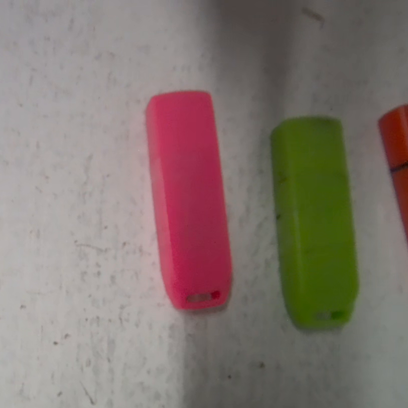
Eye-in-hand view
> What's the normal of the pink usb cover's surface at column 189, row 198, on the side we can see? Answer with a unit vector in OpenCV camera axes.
[0.45, -0.26, -0.85]
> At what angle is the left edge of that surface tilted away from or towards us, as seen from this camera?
26° towards us
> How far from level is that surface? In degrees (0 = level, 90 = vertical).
2°
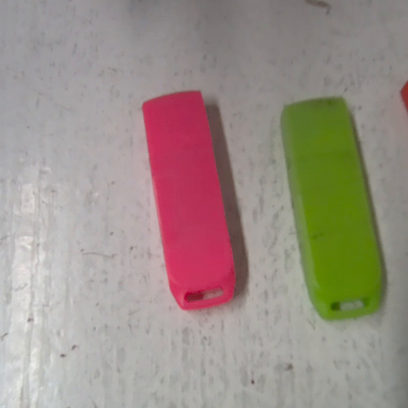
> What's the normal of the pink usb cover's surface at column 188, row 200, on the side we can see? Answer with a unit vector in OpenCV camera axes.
[-0.01, -0.33, -0.94]
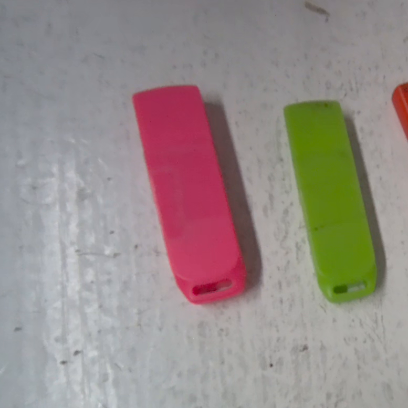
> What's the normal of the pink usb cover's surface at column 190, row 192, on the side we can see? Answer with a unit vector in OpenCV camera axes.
[-0.20, -0.36, -0.91]
